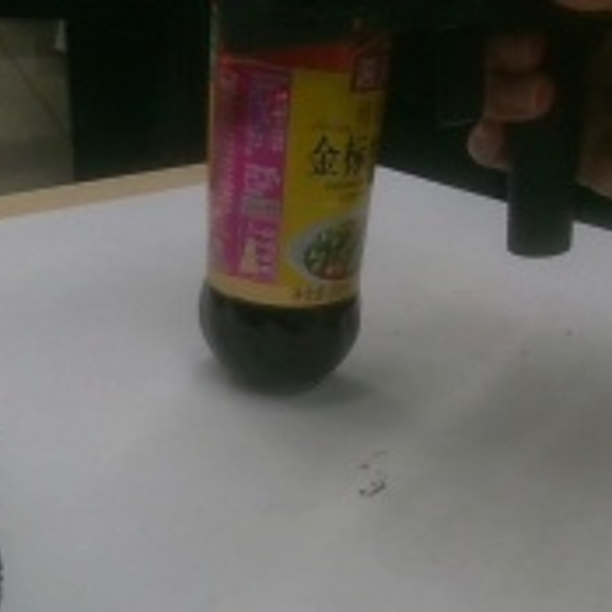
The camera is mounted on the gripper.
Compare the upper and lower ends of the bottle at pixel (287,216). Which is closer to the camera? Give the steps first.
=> Ends: upper (296,20); lower (279,391)
Axis, lower to upper (right, down, forward): (0.06, -0.93, -0.38)
Result: the upper end
